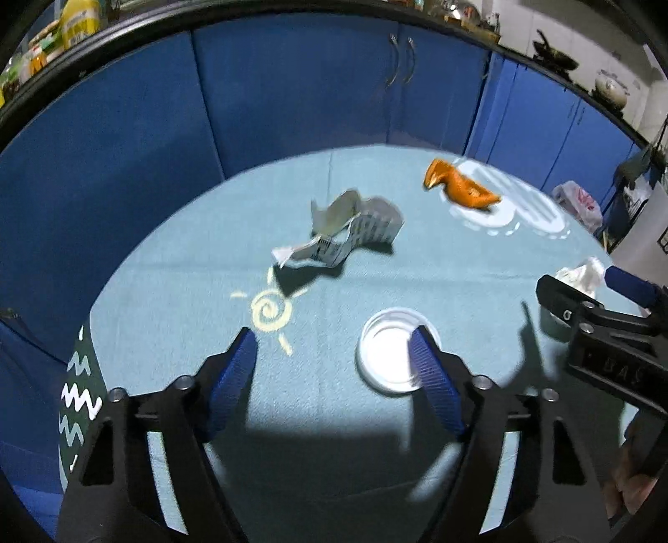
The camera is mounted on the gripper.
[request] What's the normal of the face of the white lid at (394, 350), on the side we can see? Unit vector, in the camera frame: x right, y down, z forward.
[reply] x=0.01, y=-0.52, z=-0.86
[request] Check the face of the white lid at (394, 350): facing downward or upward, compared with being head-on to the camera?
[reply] upward
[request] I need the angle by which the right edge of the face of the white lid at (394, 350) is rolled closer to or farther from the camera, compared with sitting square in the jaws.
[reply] closer to the camera by 1°
